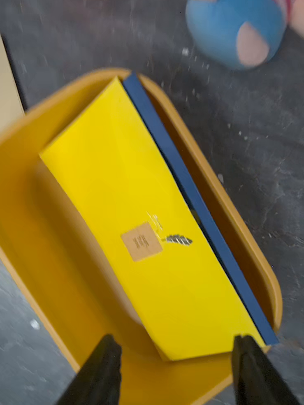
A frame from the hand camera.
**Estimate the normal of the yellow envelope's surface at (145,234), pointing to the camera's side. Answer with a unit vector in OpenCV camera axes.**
[-0.51, 0.36, -0.78]

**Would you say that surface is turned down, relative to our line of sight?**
yes

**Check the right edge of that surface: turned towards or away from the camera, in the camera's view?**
towards

